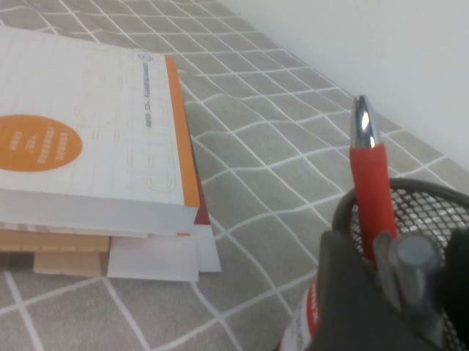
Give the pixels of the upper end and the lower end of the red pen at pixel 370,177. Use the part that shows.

359,96 and 382,260

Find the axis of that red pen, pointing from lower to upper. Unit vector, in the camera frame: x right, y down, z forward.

(-0.09, -0.98, 0.16)

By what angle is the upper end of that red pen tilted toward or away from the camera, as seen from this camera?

7 degrees away from the camera

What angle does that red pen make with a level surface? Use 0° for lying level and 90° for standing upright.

40 degrees

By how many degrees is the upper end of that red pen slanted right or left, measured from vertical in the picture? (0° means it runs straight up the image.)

8 degrees left

